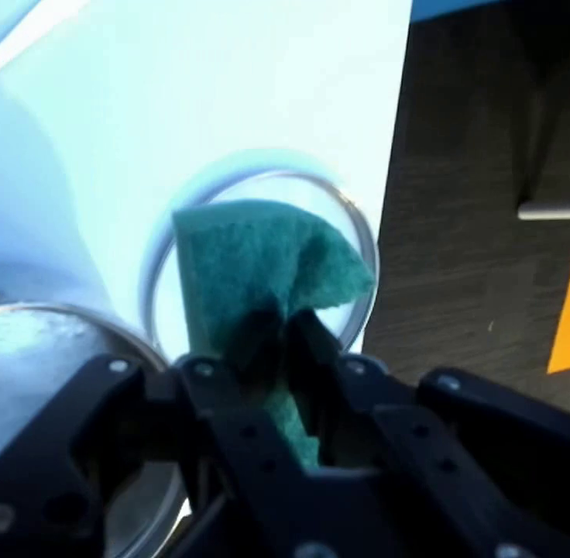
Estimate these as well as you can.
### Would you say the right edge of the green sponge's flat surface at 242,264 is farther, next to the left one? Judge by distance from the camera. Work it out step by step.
Normal (right, down, forward): x=0.22, y=-0.11, z=-0.97
Result: yes

